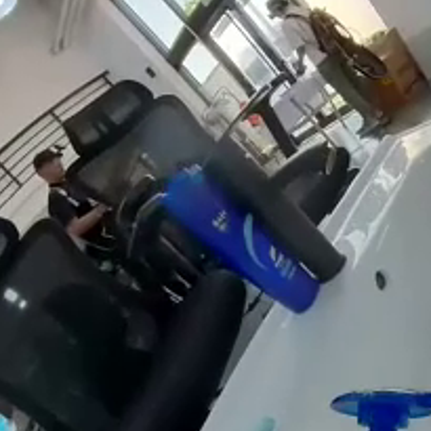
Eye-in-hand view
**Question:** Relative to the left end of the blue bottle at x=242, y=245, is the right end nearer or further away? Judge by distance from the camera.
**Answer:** further away

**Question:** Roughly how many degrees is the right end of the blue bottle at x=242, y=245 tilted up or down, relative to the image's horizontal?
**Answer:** 40 degrees down

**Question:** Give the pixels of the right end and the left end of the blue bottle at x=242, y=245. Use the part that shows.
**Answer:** x=312, y=303 and x=168, y=182

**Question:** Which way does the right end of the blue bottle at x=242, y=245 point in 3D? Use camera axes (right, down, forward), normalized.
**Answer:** (0.75, 0.65, 0.08)

